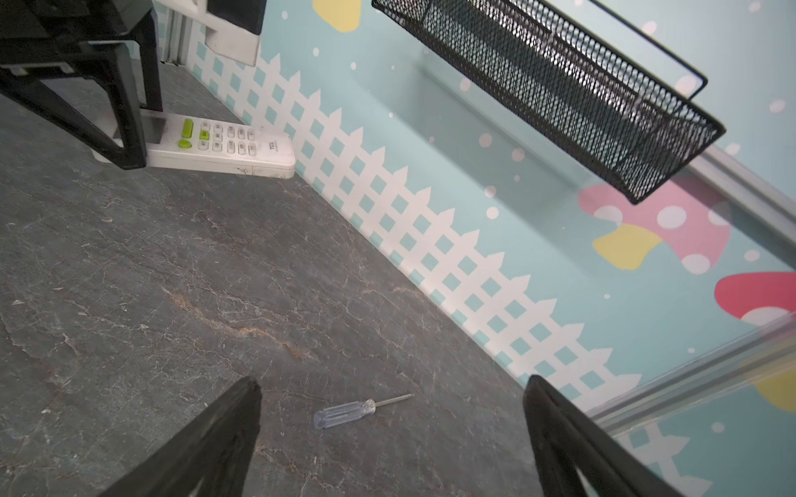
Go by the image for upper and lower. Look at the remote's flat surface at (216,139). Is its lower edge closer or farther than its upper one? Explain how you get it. Normal (right, down, forward): (0.39, -0.62, -0.68)
Result: Closer
